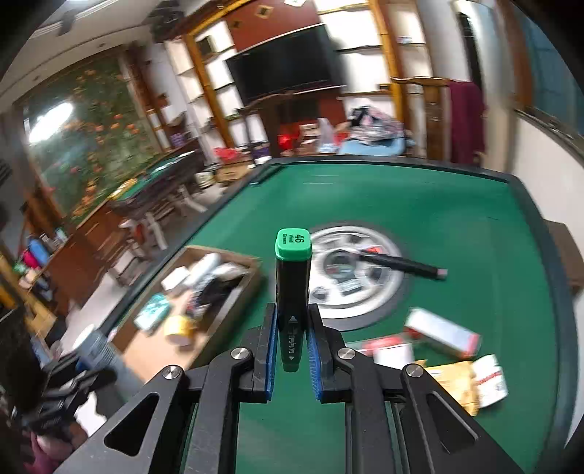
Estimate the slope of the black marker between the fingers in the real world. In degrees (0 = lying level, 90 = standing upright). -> 72 degrees
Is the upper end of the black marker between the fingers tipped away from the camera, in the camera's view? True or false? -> false
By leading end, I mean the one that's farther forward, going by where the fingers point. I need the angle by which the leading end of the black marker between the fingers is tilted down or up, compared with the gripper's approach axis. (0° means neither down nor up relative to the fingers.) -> 71 degrees down
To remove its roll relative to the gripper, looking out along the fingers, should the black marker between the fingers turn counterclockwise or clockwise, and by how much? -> 0 degrees
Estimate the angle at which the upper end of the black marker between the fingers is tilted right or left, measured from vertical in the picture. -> 1 degree right
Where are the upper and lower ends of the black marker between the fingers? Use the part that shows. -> <294, 228> and <291, 372>
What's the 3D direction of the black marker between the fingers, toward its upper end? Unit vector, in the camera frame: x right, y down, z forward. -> [0.01, -0.87, -0.50]
